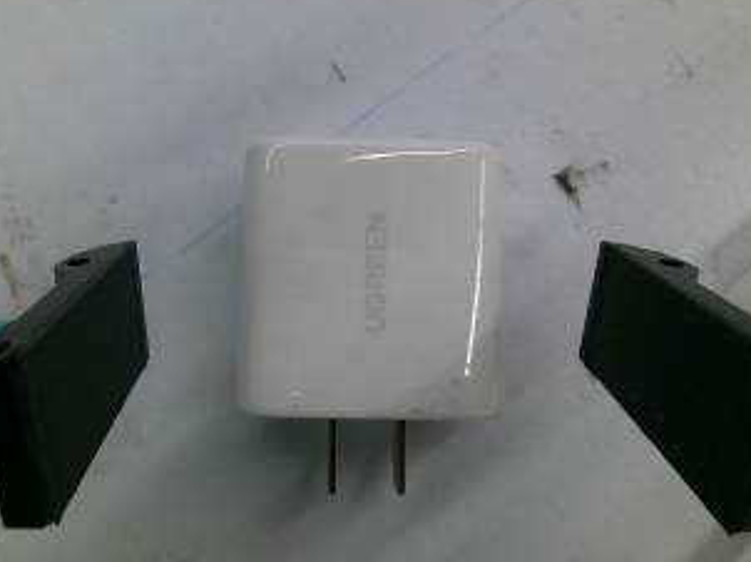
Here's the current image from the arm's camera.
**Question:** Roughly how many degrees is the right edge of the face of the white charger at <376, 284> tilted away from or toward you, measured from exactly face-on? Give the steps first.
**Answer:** Normal (right, down, forward): x=0.10, y=-0.05, z=-0.99
Result: 6 degrees away from me

